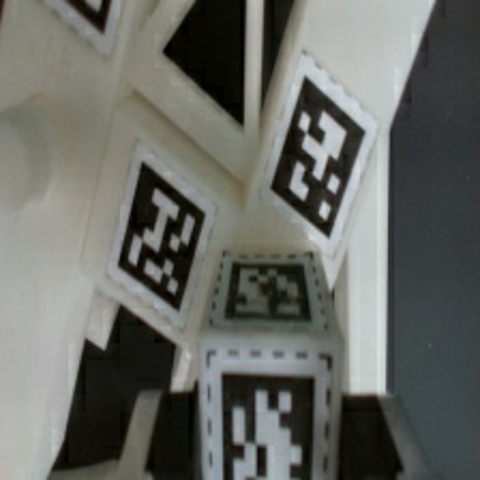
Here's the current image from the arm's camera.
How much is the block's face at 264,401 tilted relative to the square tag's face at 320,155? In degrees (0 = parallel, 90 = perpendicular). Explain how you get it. Normal (right, down, forward): [-0.01, 0.30, -0.95]
Other normal: [0.00, 0.30, -0.95]
Result: 1 degree
